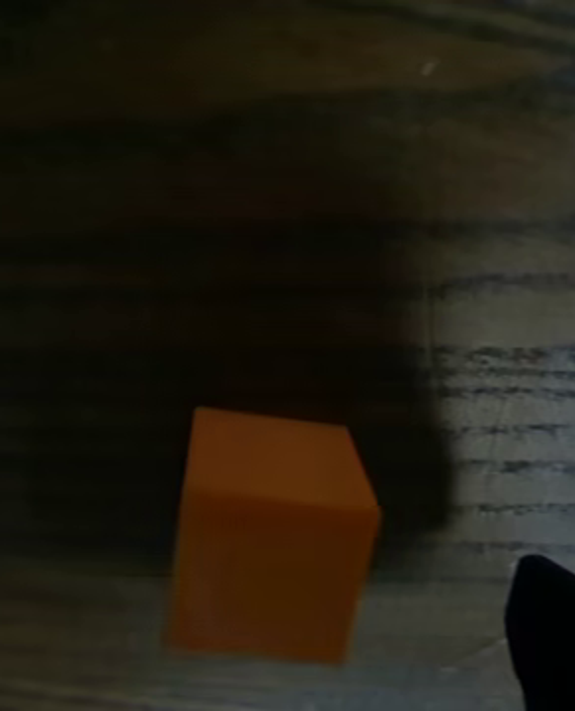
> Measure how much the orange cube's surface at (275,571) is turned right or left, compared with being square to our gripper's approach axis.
right by 5 deg
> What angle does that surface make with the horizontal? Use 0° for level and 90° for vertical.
1 deg
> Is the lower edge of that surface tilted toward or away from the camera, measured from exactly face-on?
away from the camera
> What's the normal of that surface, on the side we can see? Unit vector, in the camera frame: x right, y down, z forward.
(0.10, 0.29, -0.95)
